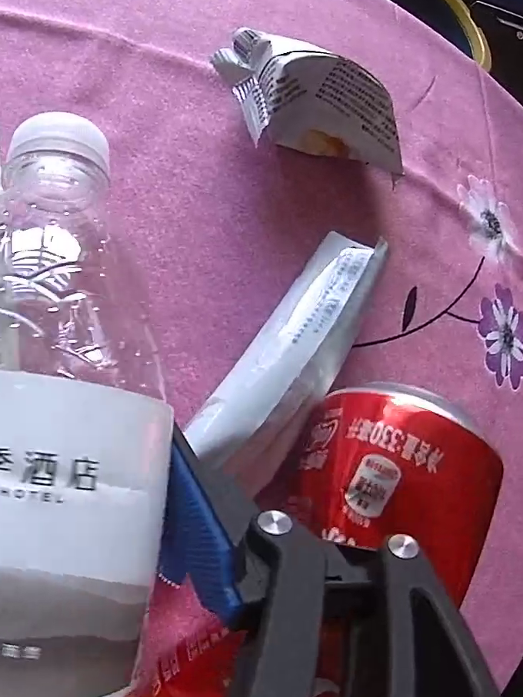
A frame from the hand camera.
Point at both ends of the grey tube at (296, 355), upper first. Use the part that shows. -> (361, 229) and (217, 473)
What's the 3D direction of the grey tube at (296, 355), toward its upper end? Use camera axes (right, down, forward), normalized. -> x=0.52, y=-0.79, z=0.32
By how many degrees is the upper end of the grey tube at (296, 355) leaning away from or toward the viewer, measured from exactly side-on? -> 22° away from the viewer
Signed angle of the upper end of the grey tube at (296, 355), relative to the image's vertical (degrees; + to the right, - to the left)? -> 30
